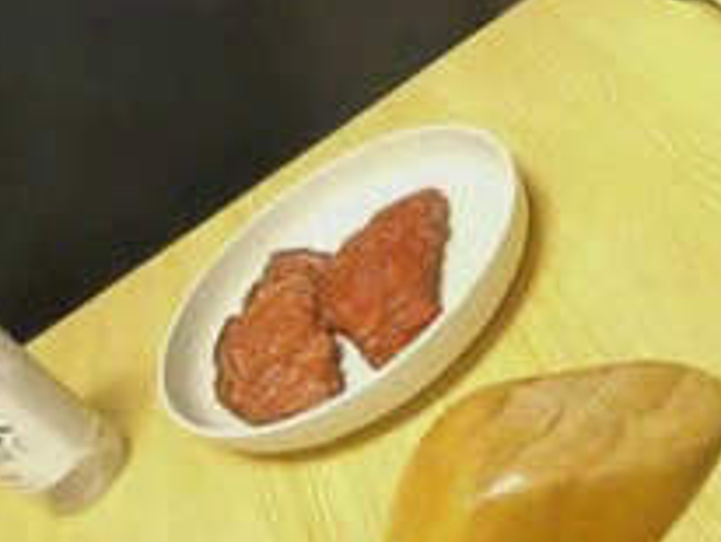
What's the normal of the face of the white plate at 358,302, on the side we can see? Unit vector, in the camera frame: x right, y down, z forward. (-0.57, -0.63, -0.53)
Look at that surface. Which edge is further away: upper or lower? upper
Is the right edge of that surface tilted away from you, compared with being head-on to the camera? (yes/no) no
